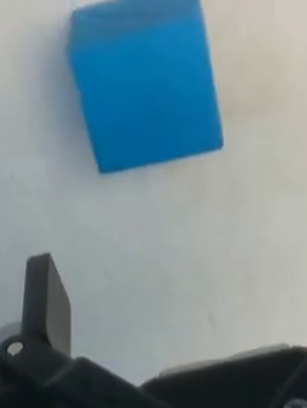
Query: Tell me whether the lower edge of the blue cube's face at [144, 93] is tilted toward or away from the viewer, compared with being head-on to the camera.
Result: Away
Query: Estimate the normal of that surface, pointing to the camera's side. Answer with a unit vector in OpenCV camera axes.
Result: x=0.03, y=0.42, z=-0.91
